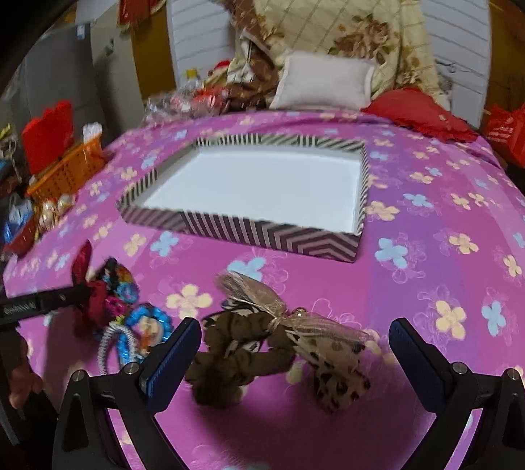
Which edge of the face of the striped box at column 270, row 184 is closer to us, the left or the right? The right edge.
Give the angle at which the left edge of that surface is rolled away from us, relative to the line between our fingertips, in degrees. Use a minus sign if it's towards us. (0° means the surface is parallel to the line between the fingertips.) 3
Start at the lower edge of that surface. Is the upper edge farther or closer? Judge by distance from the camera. Farther.
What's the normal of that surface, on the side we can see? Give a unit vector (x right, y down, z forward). [-0.14, -0.70, -0.70]
